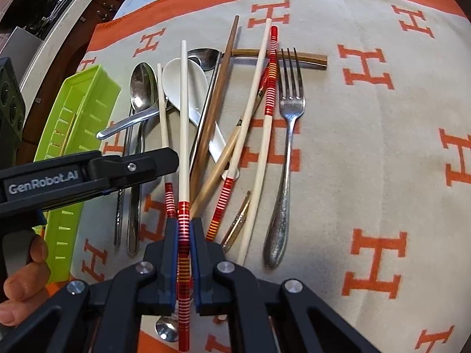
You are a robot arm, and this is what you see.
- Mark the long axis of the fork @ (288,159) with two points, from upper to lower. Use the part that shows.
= (289,48) and (269,269)
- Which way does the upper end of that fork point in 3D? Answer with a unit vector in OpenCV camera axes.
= x=0.16, y=-0.97, z=0.17
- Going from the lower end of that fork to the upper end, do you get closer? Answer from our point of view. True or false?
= False.
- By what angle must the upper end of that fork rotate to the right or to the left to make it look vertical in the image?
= Turn it 5 degrees to the left.
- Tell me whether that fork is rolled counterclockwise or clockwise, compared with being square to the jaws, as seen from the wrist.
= Clockwise.
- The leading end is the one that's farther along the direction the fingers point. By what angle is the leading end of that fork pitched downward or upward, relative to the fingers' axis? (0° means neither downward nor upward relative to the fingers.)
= 65 degrees upward.
